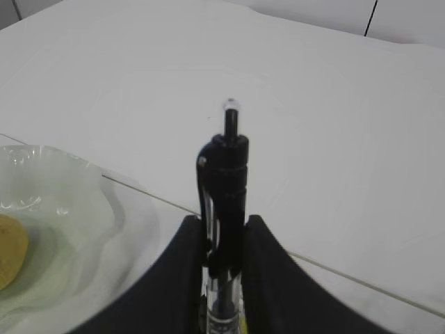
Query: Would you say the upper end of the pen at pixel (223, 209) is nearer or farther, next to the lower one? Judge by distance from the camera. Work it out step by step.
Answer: Ends: upper (224, 99); lower (222, 333)
Axis, lower to upper (right, down, forward): x=0.00, y=-0.92, z=-0.38
Result: Nearer
